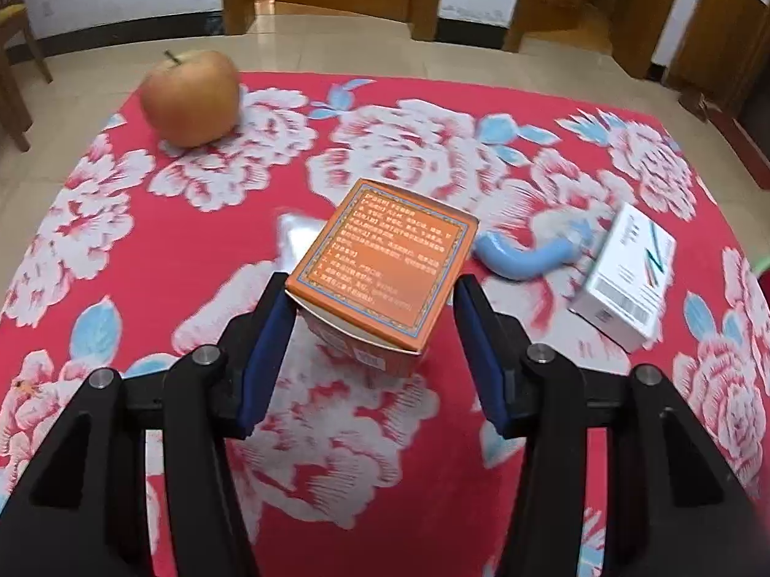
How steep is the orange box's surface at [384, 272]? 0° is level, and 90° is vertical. 10 degrees
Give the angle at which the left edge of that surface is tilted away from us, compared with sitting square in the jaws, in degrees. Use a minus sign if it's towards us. 1
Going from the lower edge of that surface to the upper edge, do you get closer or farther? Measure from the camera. Farther
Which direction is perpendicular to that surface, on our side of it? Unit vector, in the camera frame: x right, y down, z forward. [0.00, -0.35, -0.94]
